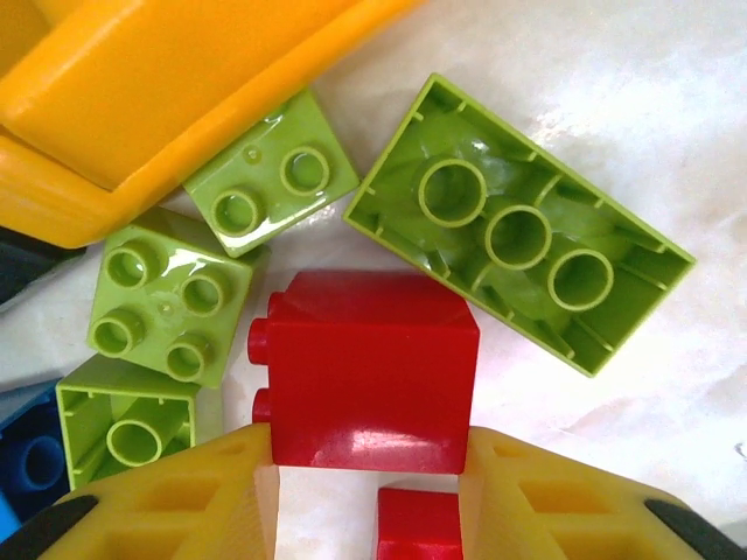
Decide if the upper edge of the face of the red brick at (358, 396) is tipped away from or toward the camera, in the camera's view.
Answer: Toward
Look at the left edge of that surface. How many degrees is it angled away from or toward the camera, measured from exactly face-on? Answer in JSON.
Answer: {"direction": "away", "degrees": 4}
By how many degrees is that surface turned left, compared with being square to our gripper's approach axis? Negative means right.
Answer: 2
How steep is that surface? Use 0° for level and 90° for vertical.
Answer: 2 degrees
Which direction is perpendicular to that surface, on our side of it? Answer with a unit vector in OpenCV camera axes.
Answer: x=-0.03, y=0.26, z=-0.97
